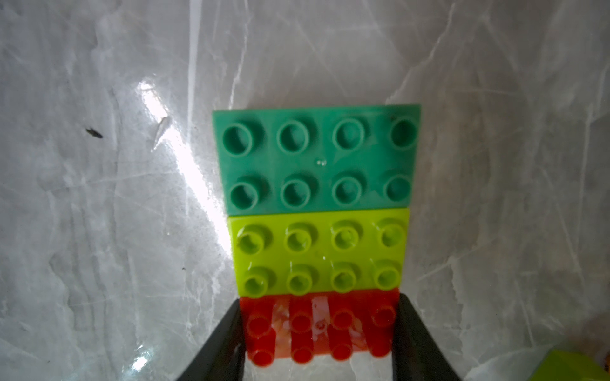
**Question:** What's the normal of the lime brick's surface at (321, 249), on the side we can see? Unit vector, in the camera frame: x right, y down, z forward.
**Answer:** x=0.05, y=0.30, z=-0.95

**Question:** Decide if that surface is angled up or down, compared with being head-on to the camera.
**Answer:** Down

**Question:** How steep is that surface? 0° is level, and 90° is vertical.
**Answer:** 1 degree

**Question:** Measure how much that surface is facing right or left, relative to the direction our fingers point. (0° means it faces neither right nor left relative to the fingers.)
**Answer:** 3 degrees right

